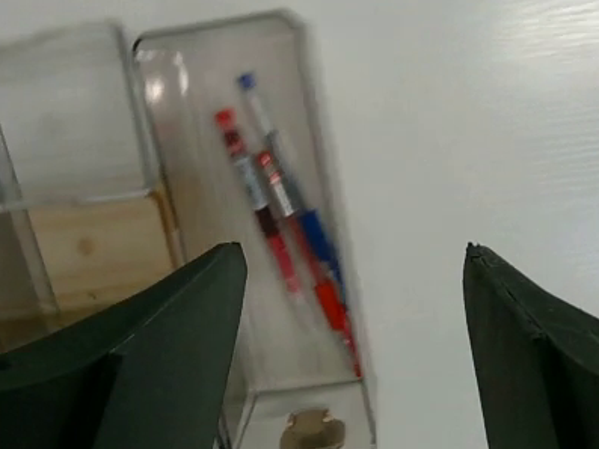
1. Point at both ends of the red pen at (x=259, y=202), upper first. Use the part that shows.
(x=221, y=110) and (x=297, y=293)
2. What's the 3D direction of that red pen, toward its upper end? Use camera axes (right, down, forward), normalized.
[-0.37, -0.90, -0.22]
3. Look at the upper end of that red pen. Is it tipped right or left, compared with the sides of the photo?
left
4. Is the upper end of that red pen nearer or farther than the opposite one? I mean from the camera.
nearer
